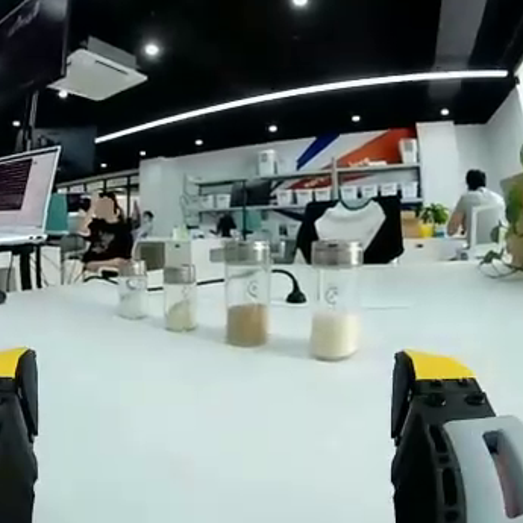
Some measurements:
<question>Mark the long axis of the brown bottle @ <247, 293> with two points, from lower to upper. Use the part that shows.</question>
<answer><244, 346> and <249, 240></answer>
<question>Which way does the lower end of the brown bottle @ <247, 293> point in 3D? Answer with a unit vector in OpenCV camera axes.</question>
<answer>x=-0.03, y=1.00, z=0.06</answer>
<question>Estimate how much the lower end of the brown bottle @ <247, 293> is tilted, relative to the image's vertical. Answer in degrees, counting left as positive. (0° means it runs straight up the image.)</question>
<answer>2</answer>
